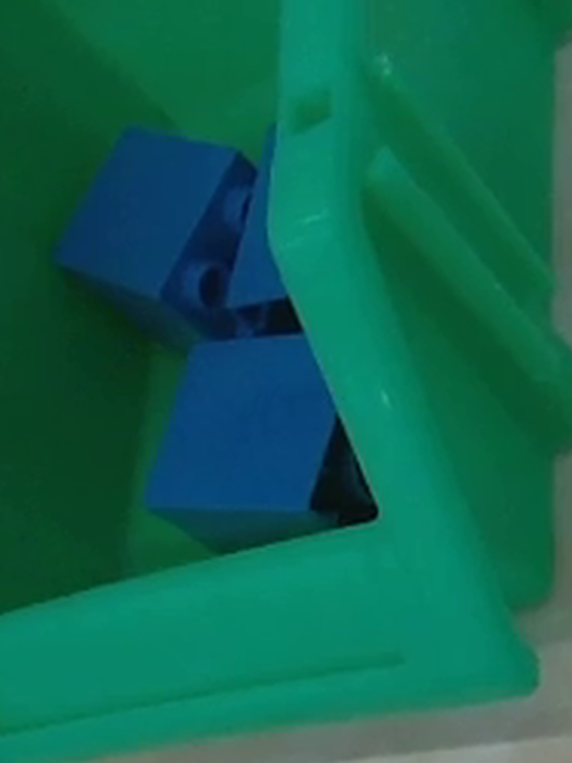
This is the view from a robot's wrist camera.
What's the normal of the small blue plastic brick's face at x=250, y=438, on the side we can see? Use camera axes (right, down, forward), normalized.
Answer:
x=-0.62, y=-0.47, z=-0.63
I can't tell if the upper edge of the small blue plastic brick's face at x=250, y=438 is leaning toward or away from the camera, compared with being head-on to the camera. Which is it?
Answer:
away
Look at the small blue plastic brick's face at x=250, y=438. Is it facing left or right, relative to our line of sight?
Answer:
left
